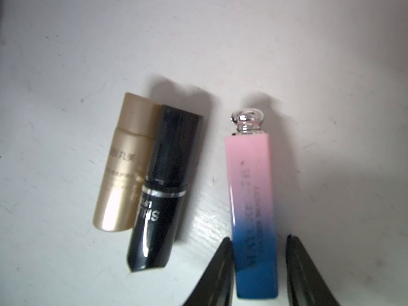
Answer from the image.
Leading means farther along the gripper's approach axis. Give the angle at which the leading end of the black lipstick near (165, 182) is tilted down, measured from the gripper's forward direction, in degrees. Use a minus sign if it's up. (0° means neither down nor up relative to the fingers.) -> -66
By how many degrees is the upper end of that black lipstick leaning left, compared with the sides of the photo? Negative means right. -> -13
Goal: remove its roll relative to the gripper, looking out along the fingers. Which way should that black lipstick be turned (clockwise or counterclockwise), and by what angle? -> turn it counterclockwise by 16°
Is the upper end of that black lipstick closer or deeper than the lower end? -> closer
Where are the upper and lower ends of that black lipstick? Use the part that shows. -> (182, 109) and (145, 270)
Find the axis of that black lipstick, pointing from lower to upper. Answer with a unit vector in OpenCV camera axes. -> (0.23, -0.96, -0.17)
